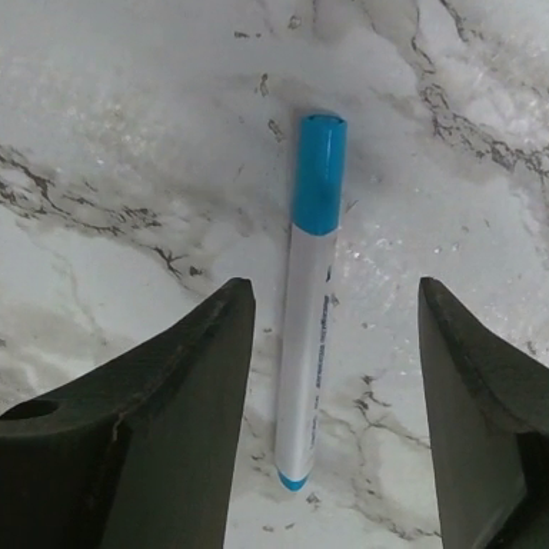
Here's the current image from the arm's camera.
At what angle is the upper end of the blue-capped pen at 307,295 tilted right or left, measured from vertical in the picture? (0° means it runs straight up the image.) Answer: Right by 5°
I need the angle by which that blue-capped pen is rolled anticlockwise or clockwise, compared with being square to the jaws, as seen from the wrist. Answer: Clockwise by 7°
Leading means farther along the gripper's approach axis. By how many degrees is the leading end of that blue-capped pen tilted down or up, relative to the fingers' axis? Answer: Up by 61°
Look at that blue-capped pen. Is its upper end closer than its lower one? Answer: Yes
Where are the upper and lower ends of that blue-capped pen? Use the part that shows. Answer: 322,113 and 291,491
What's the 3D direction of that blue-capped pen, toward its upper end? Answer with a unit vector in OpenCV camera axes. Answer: (0.05, -0.89, -0.45)
